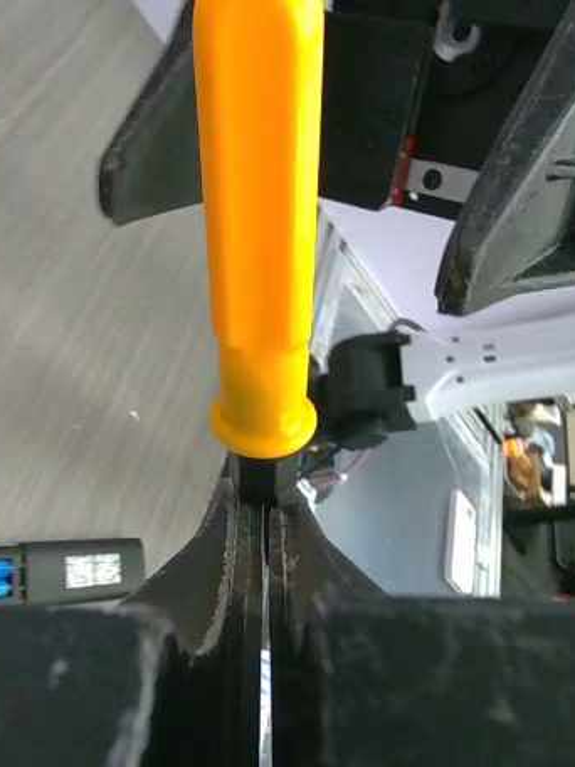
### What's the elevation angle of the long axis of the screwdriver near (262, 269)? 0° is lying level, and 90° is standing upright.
34 degrees

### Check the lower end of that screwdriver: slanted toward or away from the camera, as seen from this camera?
away

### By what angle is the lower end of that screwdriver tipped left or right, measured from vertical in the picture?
1 degree right

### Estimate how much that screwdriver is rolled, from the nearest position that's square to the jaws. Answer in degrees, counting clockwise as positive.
-1

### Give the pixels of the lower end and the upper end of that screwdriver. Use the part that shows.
(267, 503) and (256, 0)

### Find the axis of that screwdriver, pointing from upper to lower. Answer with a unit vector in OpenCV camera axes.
(-0.01, 0.76, 0.65)

